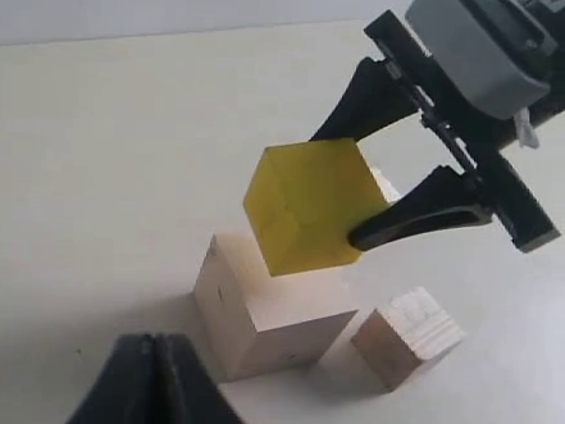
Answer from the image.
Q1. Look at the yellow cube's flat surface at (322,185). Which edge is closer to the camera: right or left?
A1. left

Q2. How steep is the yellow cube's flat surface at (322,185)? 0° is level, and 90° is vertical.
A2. 9°

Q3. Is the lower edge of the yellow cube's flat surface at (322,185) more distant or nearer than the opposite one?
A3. nearer

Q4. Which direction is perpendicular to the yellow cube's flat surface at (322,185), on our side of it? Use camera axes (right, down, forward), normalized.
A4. (0.26, -0.52, -0.81)

